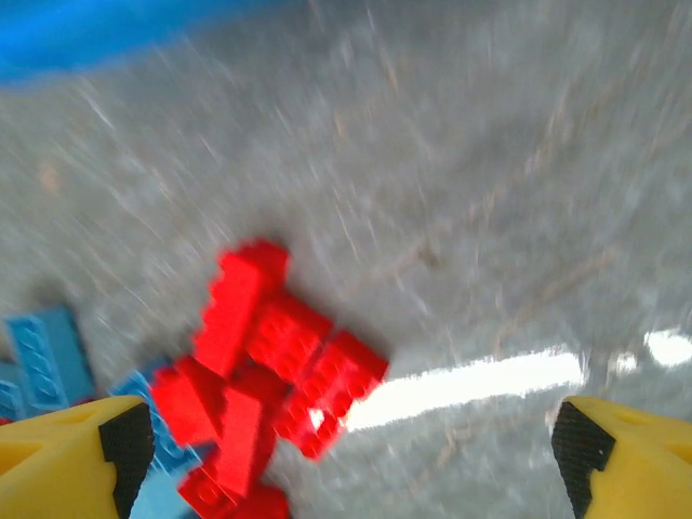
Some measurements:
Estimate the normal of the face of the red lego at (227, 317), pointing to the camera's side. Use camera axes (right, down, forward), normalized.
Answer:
[-0.33, 0.23, -0.91]
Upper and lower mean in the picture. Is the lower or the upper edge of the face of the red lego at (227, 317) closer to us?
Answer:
The upper edge.
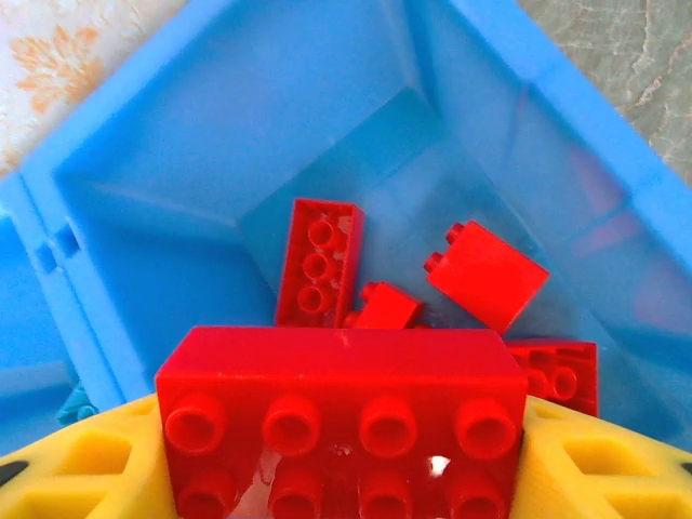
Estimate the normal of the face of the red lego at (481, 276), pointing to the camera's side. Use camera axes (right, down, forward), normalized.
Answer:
[-0.36, -0.03, -0.93]
